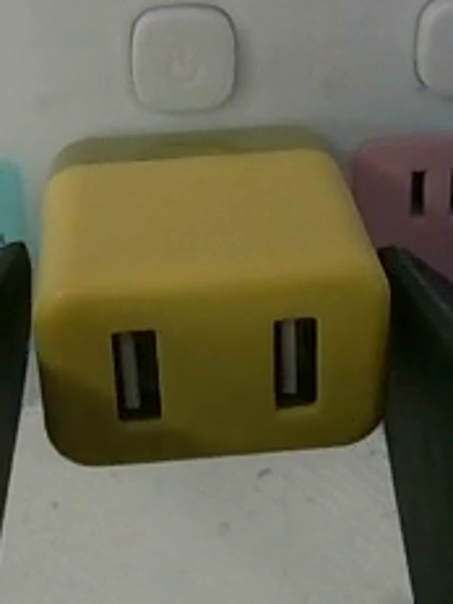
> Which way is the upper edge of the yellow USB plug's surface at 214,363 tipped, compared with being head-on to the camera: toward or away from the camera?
toward the camera
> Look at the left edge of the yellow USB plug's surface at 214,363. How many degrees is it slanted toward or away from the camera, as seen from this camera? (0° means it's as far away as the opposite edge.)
6° toward the camera
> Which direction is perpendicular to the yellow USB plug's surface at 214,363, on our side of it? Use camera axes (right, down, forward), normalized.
x=0.10, y=0.48, z=-0.87
